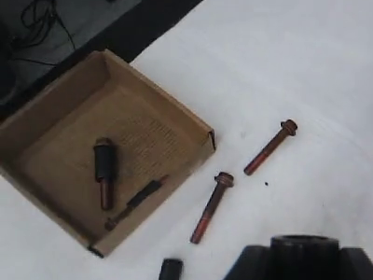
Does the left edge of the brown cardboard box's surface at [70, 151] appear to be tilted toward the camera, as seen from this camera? No.
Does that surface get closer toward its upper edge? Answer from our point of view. No.
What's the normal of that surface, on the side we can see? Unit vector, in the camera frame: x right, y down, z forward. [-0.17, -0.46, -0.87]
